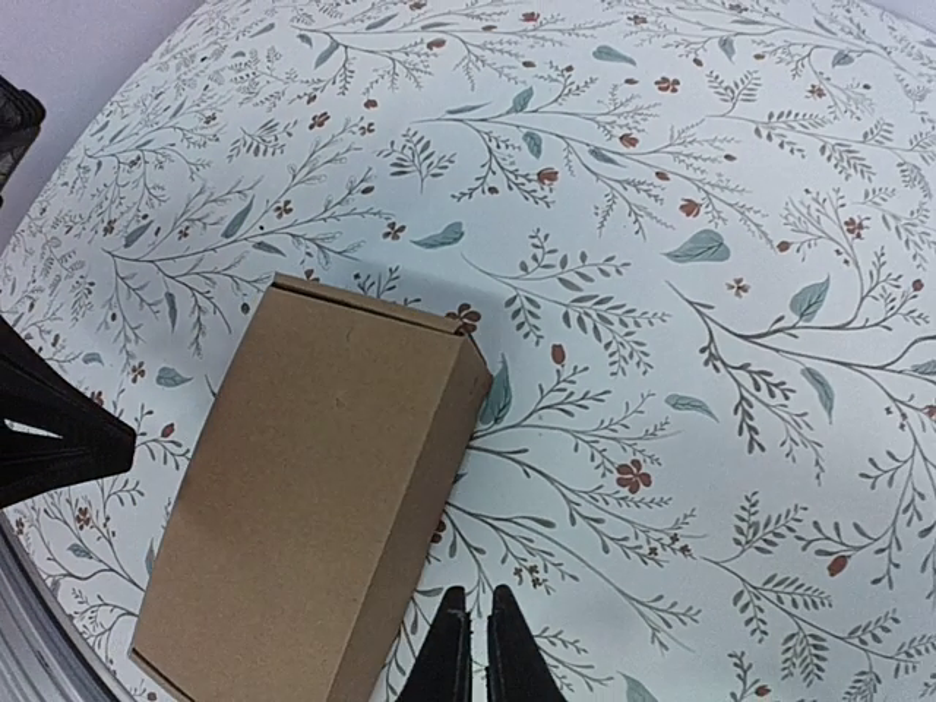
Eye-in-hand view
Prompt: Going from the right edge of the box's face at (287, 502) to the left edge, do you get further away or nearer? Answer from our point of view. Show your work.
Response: Normal (right, down, forward): [-0.20, -0.37, -0.91]
Result: Further away

